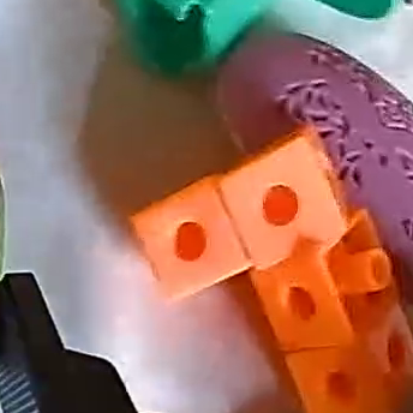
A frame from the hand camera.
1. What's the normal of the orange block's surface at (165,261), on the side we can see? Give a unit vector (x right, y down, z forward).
(-0.32, 0.16, -0.93)
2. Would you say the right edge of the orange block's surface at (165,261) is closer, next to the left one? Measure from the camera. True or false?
True
